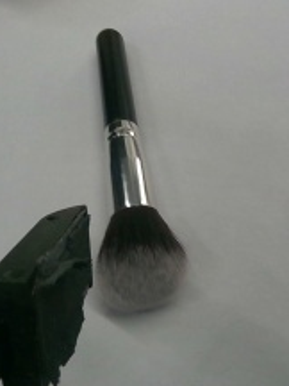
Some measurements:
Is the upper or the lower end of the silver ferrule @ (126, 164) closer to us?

The lower end

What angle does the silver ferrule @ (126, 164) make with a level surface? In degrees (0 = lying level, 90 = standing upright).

4°

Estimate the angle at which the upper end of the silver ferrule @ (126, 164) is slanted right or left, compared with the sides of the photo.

Left by 9°

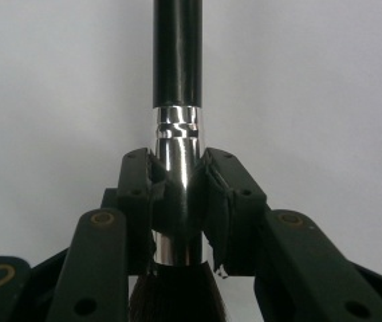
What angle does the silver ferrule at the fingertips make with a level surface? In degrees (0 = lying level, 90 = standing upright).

0°

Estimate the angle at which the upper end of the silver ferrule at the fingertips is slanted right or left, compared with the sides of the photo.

Left by 1°

